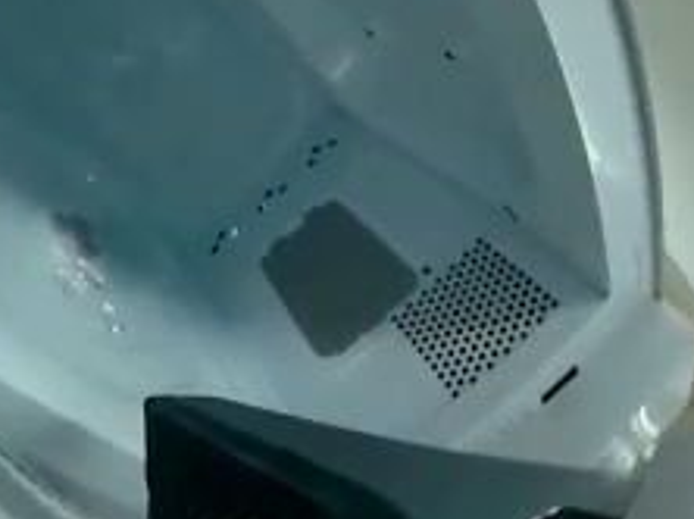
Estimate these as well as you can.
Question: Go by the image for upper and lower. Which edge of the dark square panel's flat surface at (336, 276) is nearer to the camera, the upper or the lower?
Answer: The lower edge.

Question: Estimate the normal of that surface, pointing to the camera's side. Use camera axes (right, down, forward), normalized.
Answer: x=-0.41, y=-0.56, z=-0.72

